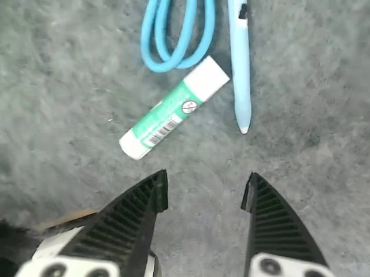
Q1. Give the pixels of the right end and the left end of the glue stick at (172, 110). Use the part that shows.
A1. (220, 67) and (125, 152)

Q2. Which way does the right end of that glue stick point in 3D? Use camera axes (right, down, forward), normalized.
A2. (0.74, -0.63, -0.26)

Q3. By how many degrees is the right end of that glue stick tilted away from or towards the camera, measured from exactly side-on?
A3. towards by 14 deg

